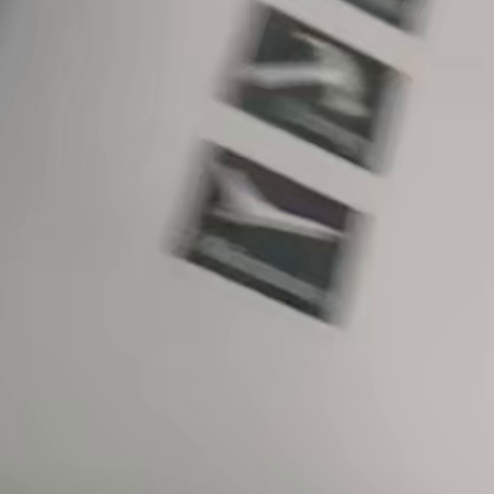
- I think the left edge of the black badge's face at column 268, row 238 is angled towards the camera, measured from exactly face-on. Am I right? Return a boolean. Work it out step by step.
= Normal (right, down, forward): [0.28, -0.48, -0.83]
Result: true
